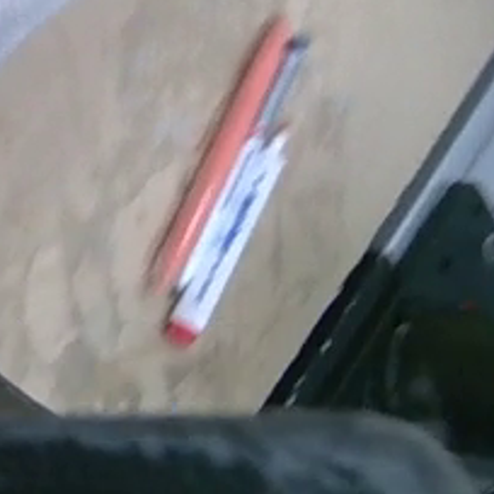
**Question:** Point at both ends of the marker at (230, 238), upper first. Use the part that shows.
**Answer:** (285, 132) and (175, 345)

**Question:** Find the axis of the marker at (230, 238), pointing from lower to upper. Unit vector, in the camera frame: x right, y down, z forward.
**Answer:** x=0.42, y=-0.81, z=0.41

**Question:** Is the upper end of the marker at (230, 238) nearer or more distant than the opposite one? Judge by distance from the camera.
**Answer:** More distant.

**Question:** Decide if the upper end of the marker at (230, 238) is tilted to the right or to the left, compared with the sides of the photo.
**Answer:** Right.

